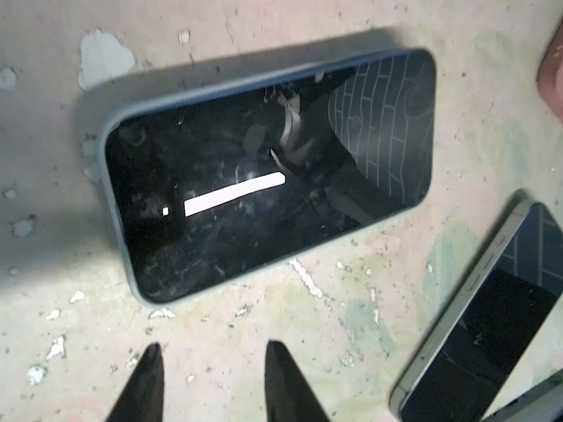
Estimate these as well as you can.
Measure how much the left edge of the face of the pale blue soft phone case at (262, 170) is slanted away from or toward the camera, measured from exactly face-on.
toward by 29°
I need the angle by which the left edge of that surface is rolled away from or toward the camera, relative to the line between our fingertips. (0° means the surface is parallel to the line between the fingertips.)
toward by 20°
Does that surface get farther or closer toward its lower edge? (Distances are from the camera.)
farther
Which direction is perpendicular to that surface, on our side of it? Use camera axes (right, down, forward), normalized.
(0.51, 0.30, -0.81)
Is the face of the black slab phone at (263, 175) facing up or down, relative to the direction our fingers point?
up
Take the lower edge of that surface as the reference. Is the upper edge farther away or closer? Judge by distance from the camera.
closer
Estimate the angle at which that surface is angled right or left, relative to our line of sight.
right by 29°
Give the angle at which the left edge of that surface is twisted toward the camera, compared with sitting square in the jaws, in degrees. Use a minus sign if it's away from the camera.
20
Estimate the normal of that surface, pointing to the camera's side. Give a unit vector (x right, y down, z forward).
(0.51, 0.30, -0.80)
